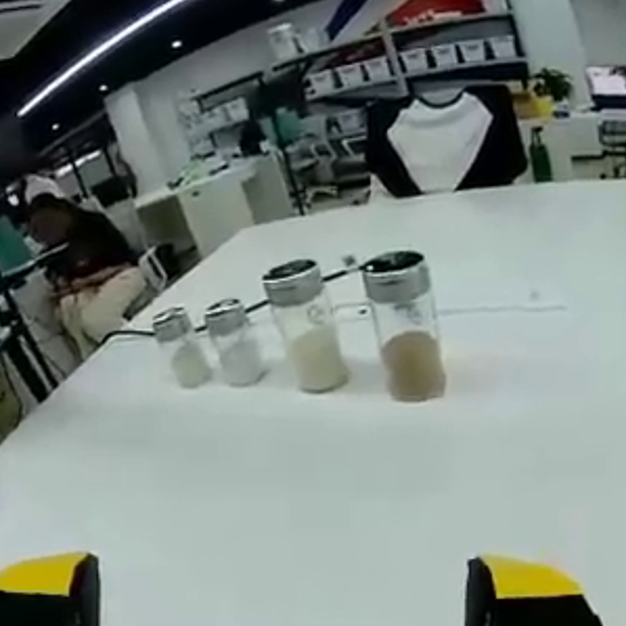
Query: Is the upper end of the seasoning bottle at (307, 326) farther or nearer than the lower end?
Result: Nearer.
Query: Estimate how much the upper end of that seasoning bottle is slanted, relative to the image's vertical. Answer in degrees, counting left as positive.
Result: 15
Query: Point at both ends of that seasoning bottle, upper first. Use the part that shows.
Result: (289, 262) and (324, 391)
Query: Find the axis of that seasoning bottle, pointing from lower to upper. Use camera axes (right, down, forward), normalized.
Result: x=-0.23, y=-0.89, z=-0.39
